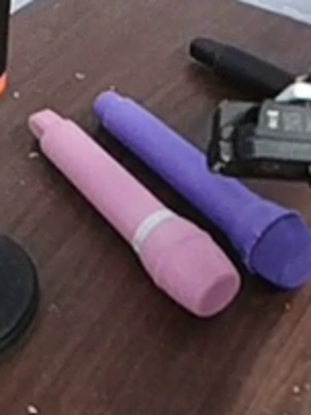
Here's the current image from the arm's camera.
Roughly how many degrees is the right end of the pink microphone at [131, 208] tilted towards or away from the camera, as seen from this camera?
42 degrees towards
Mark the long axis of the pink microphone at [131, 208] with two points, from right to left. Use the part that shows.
[227, 303] and [33, 113]
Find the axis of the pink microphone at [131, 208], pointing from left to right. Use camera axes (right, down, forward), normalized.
x=0.56, y=0.54, z=-0.63
